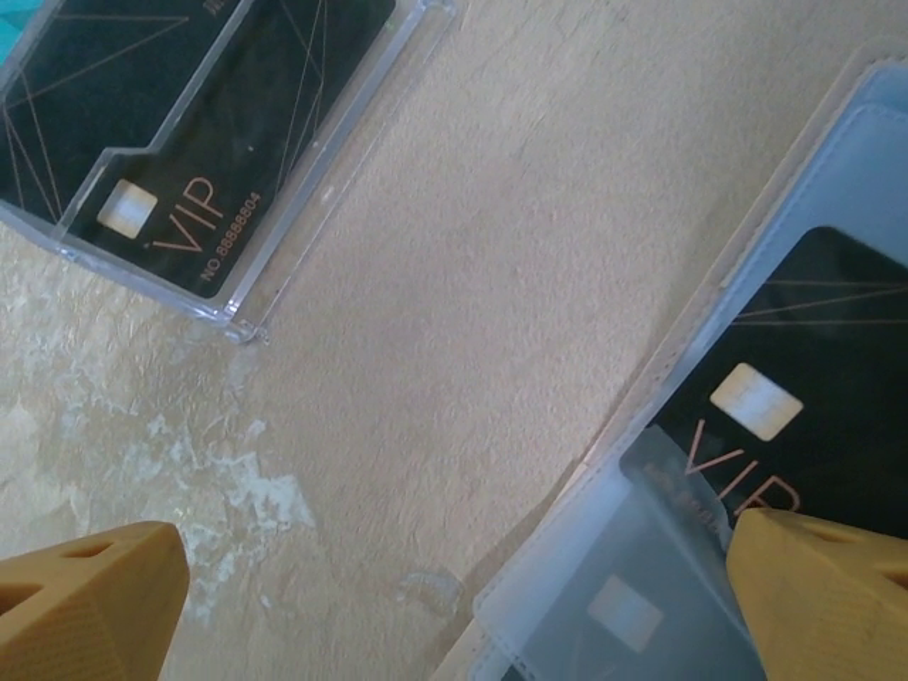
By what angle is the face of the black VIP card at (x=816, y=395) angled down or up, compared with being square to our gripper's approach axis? 40 deg up
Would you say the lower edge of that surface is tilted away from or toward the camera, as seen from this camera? toward
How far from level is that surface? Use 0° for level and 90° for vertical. 3 deg
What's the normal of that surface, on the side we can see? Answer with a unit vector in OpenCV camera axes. (-0.35, -0.23, -0.91)
